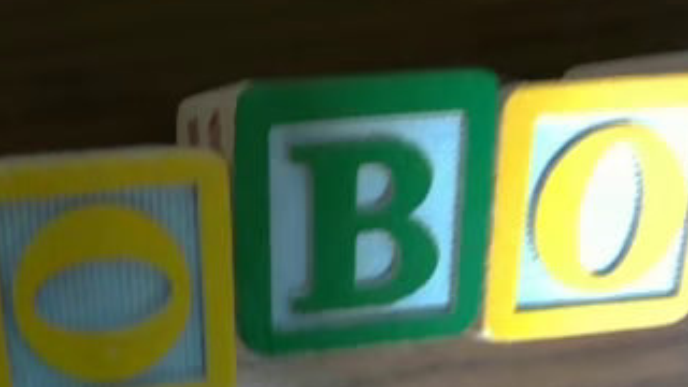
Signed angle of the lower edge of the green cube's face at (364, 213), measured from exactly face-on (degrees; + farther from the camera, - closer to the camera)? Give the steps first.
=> Normal (right, down, forward): [0.42, 0.08, -0.90]
Result: 7
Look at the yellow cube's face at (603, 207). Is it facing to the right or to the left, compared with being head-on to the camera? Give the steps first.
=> Normal (right, down, forward): [0.41, 0.08, -0.91]
Result: Right.
